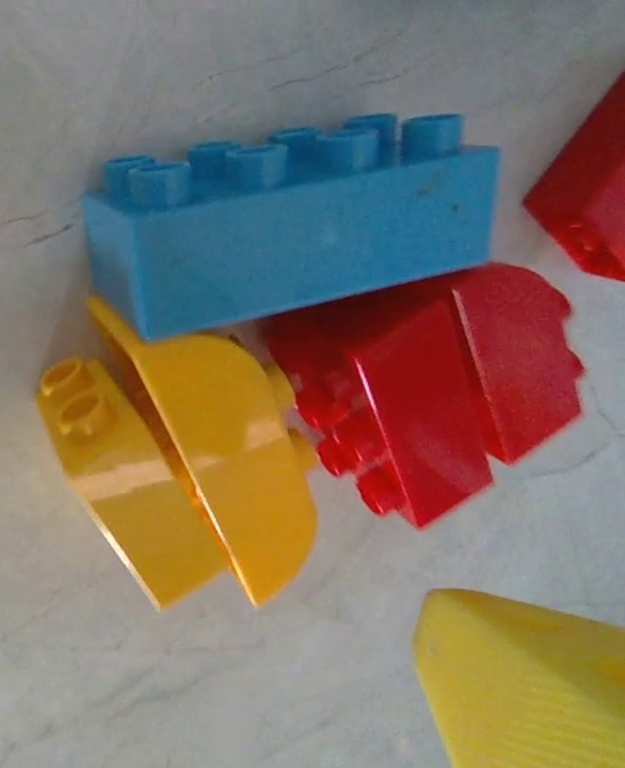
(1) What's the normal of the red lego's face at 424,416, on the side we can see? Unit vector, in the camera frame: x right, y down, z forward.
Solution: [0.52, 0.38, -0.77]
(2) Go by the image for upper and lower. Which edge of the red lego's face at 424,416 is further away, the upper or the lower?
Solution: Lower
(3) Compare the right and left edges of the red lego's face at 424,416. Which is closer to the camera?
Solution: Left
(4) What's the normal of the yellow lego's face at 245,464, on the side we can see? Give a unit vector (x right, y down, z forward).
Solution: [0.51, 0.38, -0.77]
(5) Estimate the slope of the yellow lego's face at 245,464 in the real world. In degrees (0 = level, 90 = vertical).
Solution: 1°
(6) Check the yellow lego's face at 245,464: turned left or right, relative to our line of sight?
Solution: Right
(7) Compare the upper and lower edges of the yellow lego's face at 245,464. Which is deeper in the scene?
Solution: Lower
